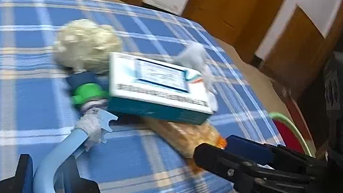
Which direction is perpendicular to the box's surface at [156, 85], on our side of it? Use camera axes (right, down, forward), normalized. [0.47, -0.60, -0.64]
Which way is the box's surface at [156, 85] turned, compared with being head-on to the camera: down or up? Up
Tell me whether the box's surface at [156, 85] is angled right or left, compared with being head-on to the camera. Right
